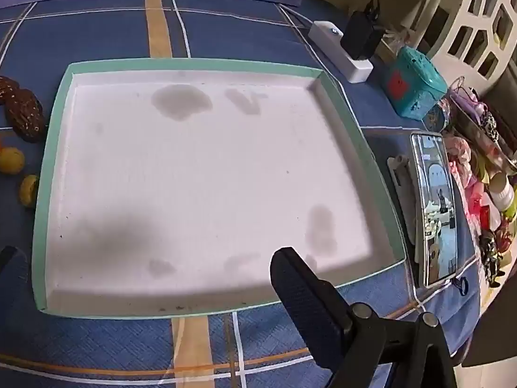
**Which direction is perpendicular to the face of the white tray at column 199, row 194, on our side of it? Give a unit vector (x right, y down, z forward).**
x=0.34, y=-0.44, z=-0.83

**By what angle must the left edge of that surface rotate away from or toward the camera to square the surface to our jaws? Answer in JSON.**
{"turn": "none", "degrees": 0}

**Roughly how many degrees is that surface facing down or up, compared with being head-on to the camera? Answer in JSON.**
{"direction": "up", "degrees": 27}

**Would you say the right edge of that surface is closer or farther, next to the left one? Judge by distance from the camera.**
Farther

